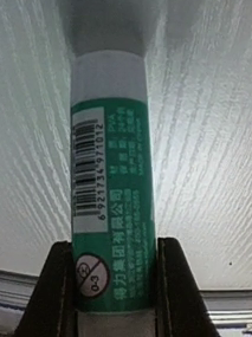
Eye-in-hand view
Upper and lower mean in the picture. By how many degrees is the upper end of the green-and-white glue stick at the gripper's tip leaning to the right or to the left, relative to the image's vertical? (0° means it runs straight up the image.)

2 degrees left.

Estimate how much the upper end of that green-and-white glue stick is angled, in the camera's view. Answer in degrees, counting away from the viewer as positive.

7

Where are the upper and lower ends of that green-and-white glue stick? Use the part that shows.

[107, 51] and [116, 313]

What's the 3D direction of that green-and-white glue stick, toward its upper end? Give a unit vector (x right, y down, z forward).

(-0.04, -0.99, 0.14)

